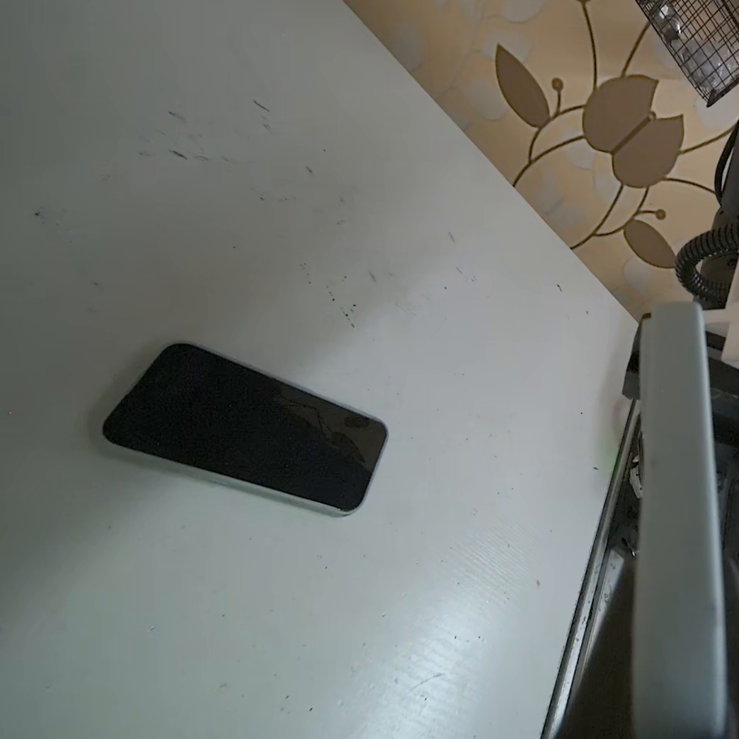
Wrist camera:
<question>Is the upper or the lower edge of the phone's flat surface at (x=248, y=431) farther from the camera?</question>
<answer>Upper</answer>
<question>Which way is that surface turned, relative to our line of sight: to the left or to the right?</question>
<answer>Right</answer>
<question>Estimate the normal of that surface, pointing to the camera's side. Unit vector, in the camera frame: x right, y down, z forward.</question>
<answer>(0.38, -0.41, -0.83)</answer>
